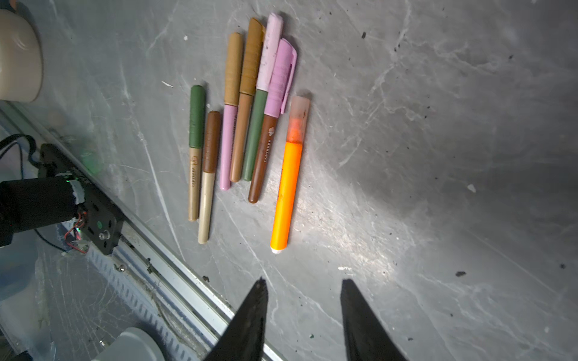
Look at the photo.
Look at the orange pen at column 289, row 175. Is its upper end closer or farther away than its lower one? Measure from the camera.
Closer.
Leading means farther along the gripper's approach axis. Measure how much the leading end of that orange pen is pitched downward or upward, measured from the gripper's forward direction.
Upward by 74 degrees.
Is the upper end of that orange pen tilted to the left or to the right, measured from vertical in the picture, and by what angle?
To the right by 9 degrees.
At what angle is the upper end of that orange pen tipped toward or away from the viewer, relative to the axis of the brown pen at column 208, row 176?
Away from the viewer by 4 degrees.
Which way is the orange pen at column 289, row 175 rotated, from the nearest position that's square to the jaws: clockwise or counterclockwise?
Clockwise.
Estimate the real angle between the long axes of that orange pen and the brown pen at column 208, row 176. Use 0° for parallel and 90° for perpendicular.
4 degrees.
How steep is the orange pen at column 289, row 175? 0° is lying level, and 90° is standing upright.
1 degree.
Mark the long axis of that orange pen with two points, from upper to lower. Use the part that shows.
column 302, row 97 and column 277, row 253
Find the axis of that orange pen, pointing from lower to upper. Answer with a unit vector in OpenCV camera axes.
(0.16, -0.96, -0.22)
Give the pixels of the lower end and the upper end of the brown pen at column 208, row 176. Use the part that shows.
column 202, row 243 and column 214, row 111
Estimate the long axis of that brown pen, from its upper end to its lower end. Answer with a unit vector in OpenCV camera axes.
(-0.19, 0.94, 0.28)
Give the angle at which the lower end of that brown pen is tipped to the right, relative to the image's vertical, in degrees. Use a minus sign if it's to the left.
-5
